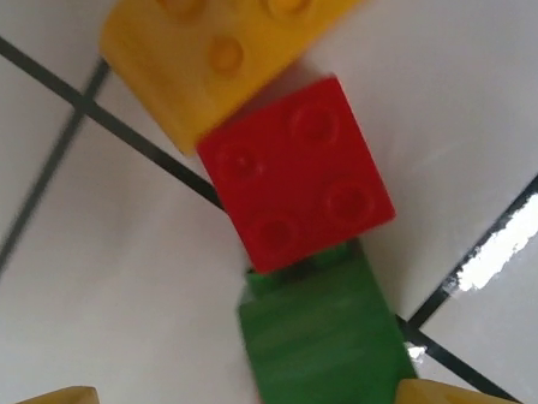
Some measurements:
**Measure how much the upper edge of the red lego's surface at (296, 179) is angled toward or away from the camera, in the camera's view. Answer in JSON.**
{"direction": "toward", "degrees": 4}

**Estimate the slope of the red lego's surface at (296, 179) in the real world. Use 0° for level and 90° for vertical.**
5°

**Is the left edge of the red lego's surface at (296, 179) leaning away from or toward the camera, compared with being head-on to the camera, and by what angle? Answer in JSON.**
{"direction": "none", "degrees": 0}

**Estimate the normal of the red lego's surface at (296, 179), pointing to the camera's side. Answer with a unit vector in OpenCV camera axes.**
x=-0.05, y=0.11, z=-0.99

